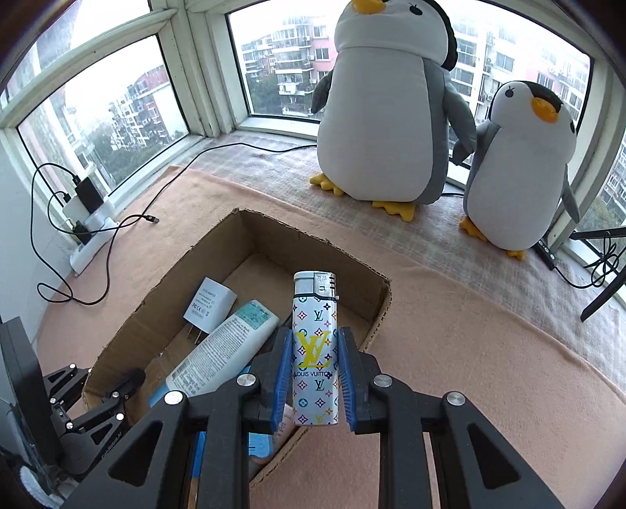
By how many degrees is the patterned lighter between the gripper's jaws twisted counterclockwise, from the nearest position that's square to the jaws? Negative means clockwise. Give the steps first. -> Ends: upper [313, 271]; lower [316, 425]
Axis, lower to upper (right, down, forward): x=-0.01, y=-0.90, z=0.43
Fingers: x=0.00, y=-0.19, z=0.98
Result: 1
